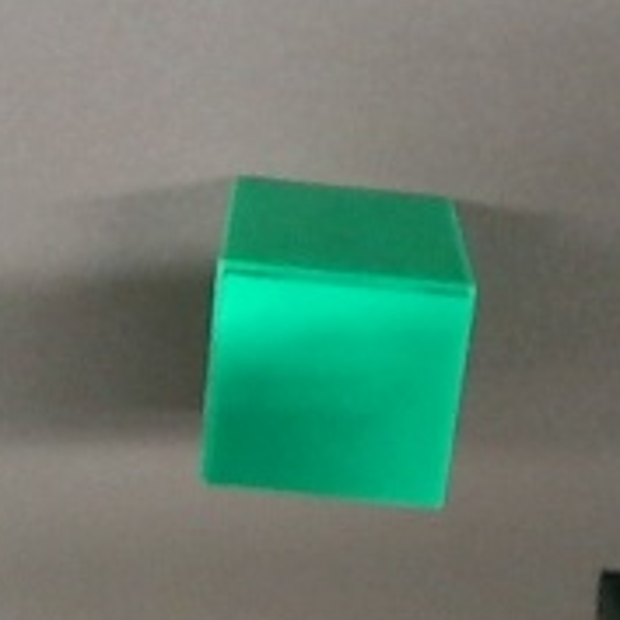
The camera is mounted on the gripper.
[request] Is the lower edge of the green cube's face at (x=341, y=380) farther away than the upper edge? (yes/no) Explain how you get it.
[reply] Normal (right, down, forward): [-0.06, 0.37, -0.93]
Result: Yes
